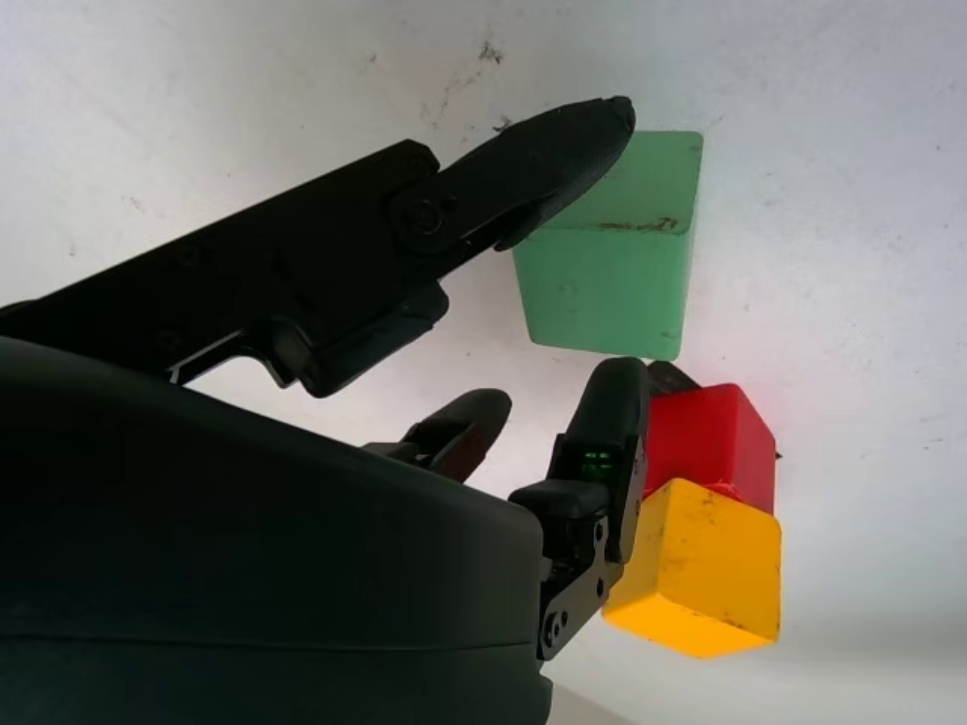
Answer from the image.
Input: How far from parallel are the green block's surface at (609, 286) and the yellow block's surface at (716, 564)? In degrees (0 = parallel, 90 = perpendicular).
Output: 88°.
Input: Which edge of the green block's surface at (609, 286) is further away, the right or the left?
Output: Left.
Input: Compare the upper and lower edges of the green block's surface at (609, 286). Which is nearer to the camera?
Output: Upper.
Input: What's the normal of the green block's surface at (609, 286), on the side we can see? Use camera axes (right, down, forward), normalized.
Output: (-0.35, 0.72, -0.60)
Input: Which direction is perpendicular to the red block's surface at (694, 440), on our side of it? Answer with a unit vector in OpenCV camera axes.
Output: (-0.58, -0.60, -0.55)
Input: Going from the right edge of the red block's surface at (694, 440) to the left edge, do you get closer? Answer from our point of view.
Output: No.
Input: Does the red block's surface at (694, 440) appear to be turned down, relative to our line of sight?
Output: No.
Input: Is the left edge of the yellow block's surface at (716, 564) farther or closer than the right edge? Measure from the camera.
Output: Closer.
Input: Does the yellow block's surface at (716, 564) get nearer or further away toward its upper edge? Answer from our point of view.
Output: Further away.
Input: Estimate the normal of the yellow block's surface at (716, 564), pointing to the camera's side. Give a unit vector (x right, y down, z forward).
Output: (0.24, -0.52, -0.82)
